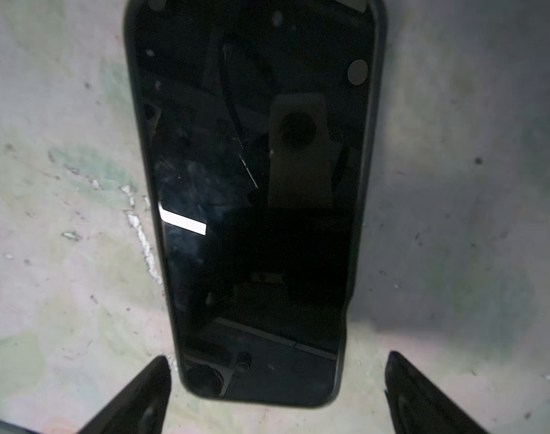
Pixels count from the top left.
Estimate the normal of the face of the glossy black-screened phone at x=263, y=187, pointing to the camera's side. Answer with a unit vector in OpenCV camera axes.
x=-0.07, y=0.28, z=-0.96

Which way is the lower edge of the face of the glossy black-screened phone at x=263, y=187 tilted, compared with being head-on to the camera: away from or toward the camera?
Away.

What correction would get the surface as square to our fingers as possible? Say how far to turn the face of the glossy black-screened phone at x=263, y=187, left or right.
Turn it right by 5°.

